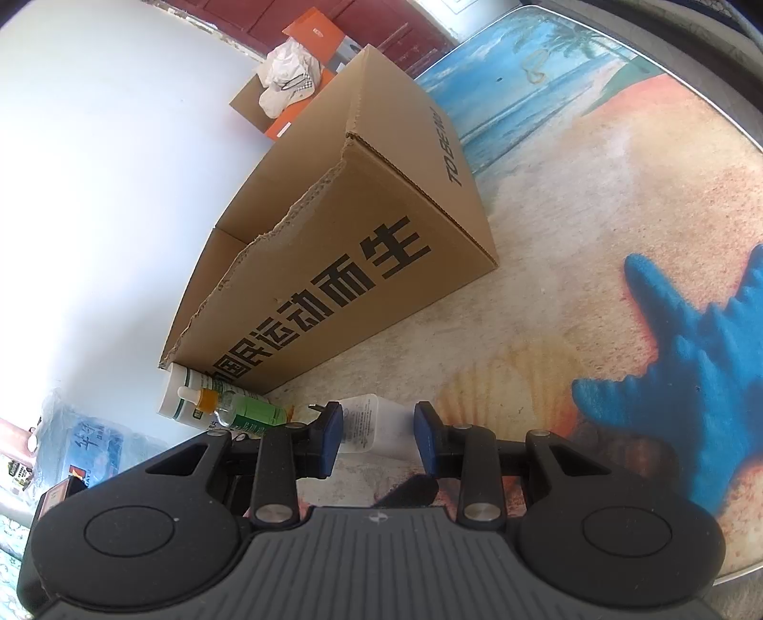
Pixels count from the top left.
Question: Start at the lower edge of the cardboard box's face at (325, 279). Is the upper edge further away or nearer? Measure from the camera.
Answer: Nearer.

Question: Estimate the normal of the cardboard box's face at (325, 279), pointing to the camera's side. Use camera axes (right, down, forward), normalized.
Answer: x=0.02, y=0.82, z=-0.57

